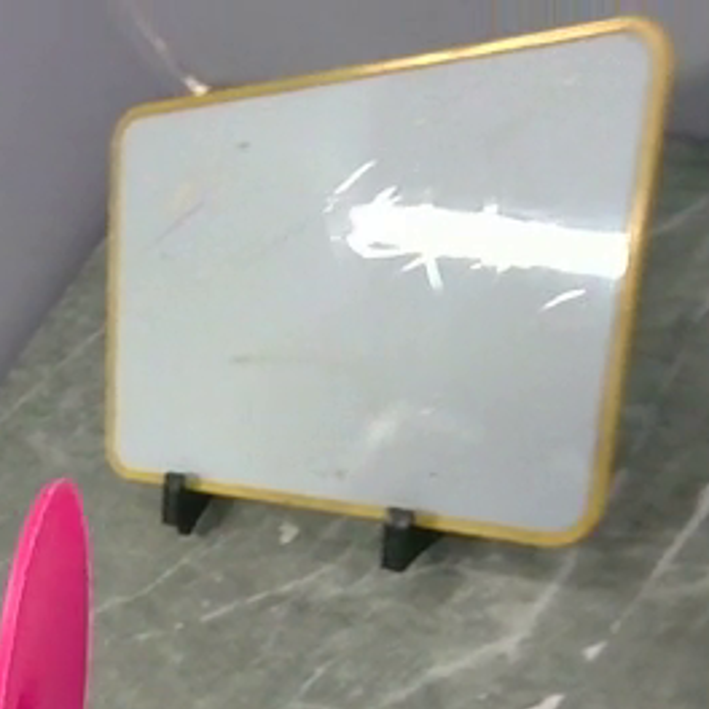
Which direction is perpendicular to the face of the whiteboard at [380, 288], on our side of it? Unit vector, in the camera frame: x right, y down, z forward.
(-0.54, 0.00, -0.84)
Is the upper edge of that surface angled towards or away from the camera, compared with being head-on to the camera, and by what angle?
3 deg away
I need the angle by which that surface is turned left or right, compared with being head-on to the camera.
31 deg left
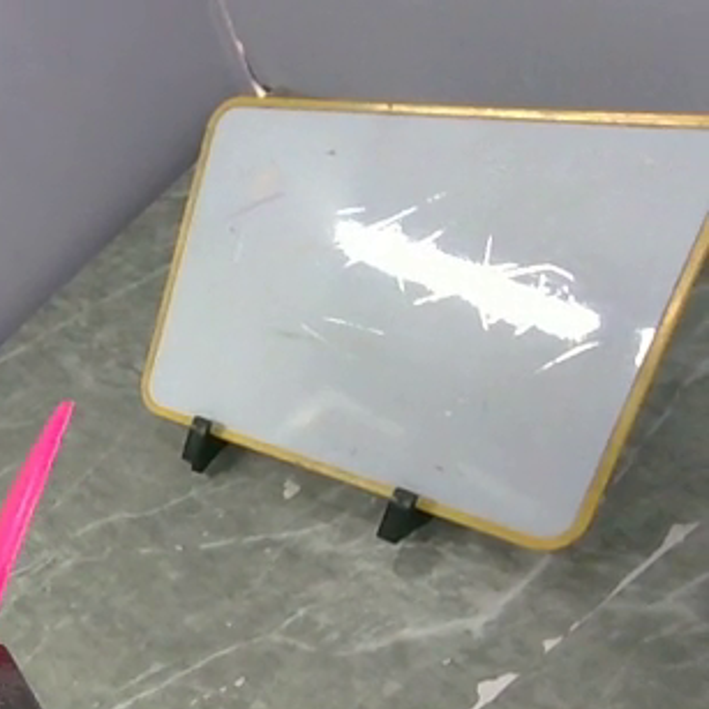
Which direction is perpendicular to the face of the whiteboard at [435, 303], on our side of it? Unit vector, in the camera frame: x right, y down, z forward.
(-0.45, -0.10, -0.89)
